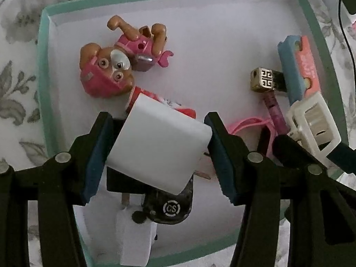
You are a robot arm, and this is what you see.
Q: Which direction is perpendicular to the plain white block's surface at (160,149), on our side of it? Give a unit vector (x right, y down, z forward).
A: [0.08, 0.20, -0.98]
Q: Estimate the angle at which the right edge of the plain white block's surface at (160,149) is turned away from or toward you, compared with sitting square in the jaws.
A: 2° toward.
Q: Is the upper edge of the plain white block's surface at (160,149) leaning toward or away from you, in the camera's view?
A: Toward.
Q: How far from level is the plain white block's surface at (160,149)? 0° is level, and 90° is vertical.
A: 13°.
